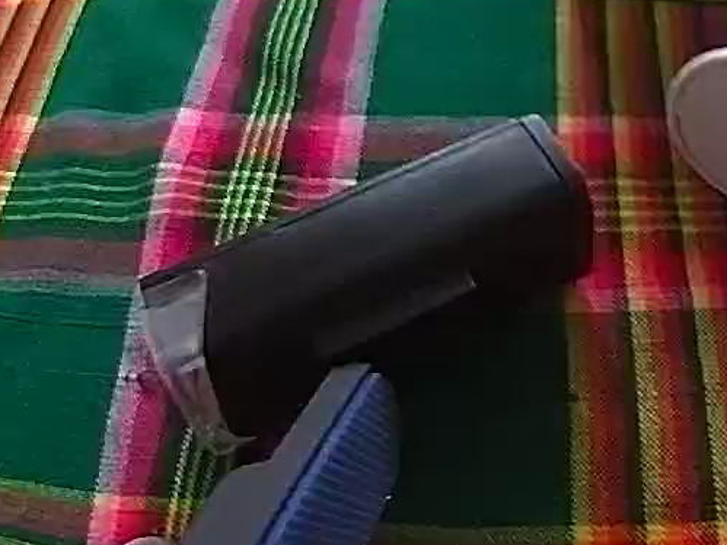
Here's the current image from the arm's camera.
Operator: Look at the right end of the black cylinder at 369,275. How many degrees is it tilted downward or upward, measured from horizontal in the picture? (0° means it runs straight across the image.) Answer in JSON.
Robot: {"direction": "up", "degrees": 26}
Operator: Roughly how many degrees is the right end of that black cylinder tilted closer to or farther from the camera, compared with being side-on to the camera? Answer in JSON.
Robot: {"direction": "farther", "degrees": 6}
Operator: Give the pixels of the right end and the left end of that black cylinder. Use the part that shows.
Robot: 582,171 and 158,379
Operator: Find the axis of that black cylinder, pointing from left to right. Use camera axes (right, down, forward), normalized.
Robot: x=0.90, y=-0.43, z=0.10
